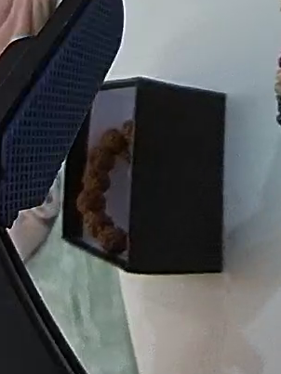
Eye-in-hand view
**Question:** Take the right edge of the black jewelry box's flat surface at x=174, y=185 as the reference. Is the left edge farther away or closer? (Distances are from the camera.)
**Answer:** Closer.

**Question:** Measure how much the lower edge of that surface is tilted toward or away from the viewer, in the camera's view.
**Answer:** Away by 4 deg.

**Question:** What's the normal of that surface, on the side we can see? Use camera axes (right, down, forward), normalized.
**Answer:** x=0.44, y=0.07, z=-0.90

